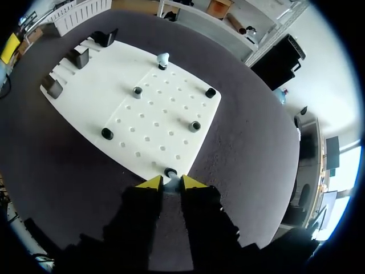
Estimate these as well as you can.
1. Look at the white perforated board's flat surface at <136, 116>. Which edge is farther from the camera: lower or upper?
the upper edge
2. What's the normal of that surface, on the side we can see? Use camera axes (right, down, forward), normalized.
x=0.30, y=-0.19, z=-0.93
